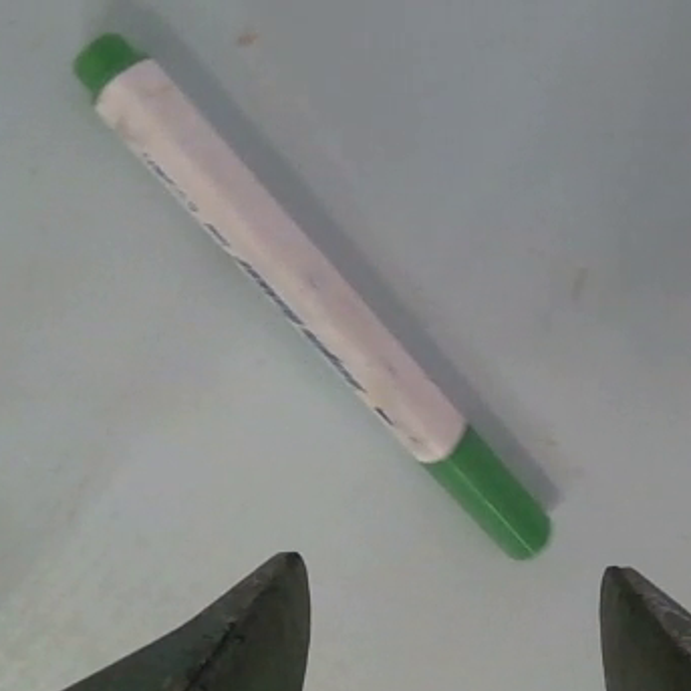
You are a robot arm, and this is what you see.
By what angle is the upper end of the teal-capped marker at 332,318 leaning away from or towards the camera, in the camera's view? 6 degrees towards
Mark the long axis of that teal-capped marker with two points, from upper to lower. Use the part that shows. 88,46 and 540,550
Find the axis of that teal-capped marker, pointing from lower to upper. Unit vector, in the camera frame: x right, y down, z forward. x=-0.67, y=-0.74, z=-0.12
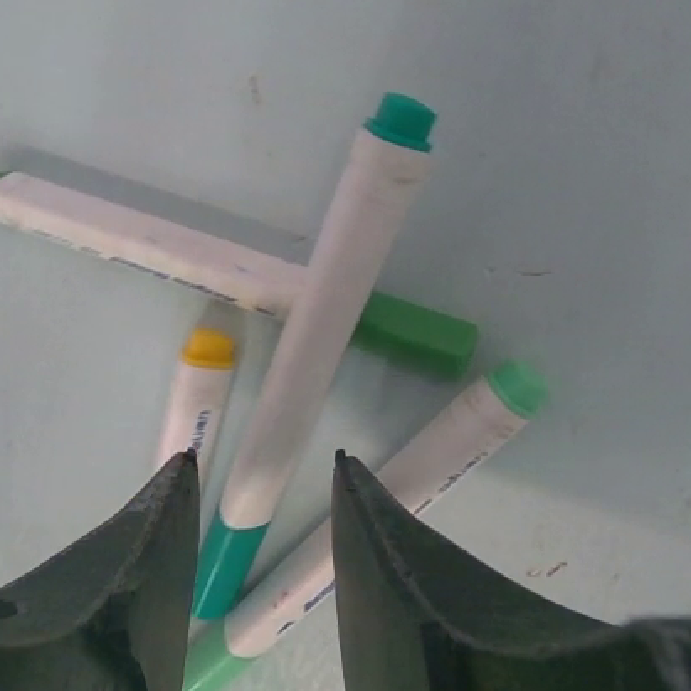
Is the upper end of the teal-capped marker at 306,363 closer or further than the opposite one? closer
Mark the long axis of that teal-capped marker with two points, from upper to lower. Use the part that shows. 415,99 and 200,618
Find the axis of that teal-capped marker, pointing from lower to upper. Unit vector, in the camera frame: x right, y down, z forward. x=0.37, y=-0.85, z=-0.37
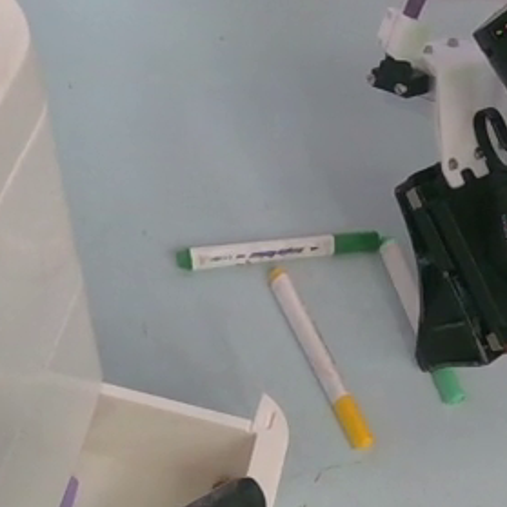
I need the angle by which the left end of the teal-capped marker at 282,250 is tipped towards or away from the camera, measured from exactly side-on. 13 degrees towards
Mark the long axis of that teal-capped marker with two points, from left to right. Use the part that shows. 177,261 and 382,239
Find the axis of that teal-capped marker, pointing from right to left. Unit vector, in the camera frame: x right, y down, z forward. x=-0.97, y=0.13, z=-0.19
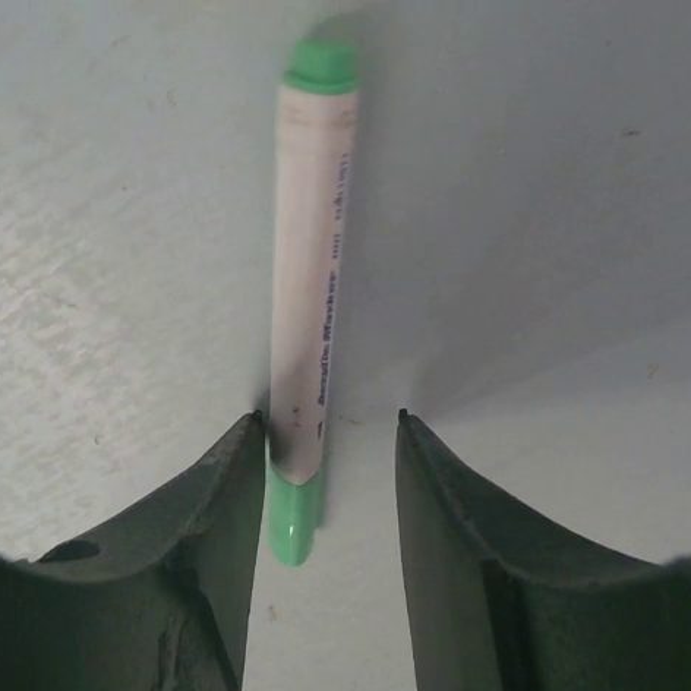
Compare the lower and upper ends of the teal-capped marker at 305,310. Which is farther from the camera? lower
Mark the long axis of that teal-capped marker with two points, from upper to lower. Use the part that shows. 321,42 and 290,565
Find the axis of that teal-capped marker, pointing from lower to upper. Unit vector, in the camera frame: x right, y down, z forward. x=0.09, y=-0.84, z=-0.54
